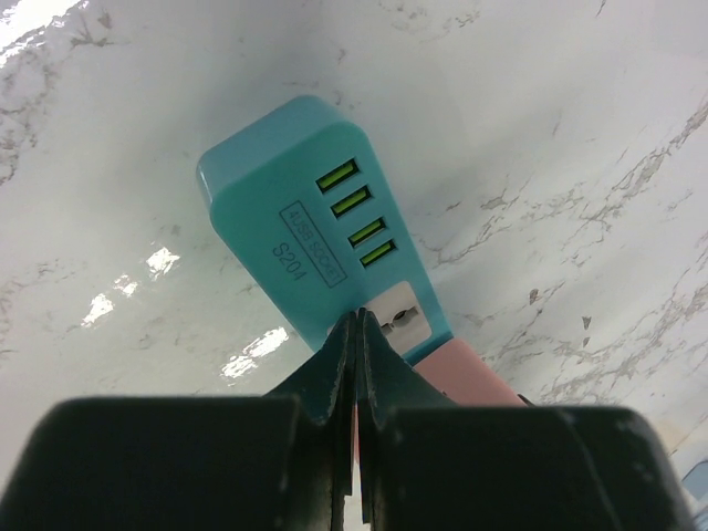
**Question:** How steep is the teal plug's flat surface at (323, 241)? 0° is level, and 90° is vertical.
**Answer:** 2 degrees

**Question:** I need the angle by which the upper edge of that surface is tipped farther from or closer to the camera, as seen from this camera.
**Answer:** 28 degrees closer to the camera

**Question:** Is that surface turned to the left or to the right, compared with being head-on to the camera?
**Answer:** To the right

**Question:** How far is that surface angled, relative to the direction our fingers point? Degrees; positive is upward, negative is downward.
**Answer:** 18

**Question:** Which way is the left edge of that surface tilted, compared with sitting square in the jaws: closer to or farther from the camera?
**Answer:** Closer to the camera

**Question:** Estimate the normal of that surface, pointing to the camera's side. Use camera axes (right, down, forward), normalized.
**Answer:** x=0.34, y=0.50, z=-0.80

